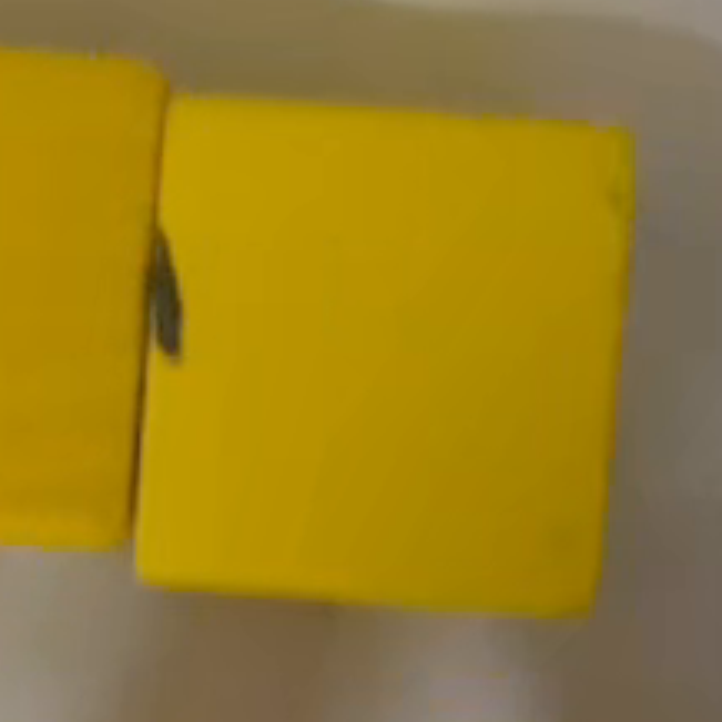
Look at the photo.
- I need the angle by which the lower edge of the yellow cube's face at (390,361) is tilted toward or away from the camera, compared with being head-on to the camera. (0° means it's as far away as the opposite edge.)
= 6 degrees toward the camera
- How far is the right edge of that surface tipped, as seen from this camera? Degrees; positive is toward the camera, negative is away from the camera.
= -4
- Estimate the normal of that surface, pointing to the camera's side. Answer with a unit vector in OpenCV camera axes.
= x=0.05, y=-0.10, z=-0.99
